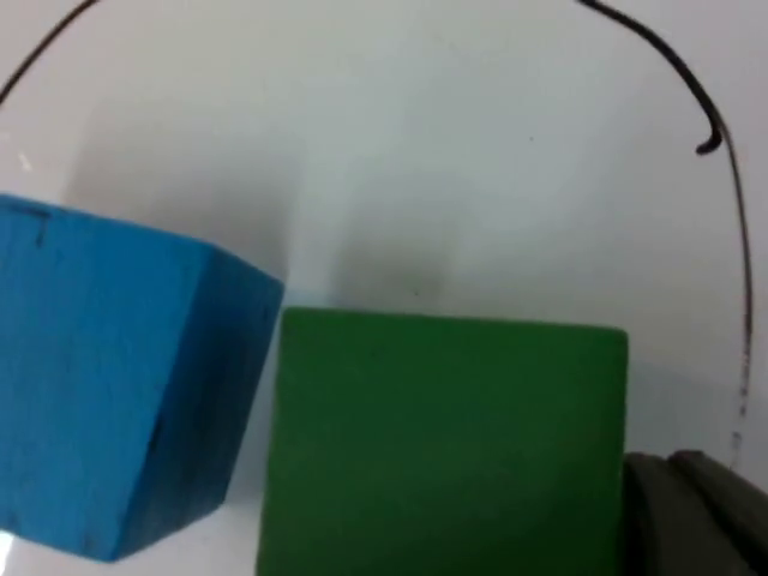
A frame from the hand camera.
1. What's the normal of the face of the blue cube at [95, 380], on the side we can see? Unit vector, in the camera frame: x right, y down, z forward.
(-0.05, -0.15, -0.99)
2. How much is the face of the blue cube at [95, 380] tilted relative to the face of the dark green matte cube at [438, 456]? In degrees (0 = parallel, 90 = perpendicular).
7 degrees
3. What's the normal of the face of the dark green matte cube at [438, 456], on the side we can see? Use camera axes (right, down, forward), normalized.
(-0.06, -0.27, -0.96)
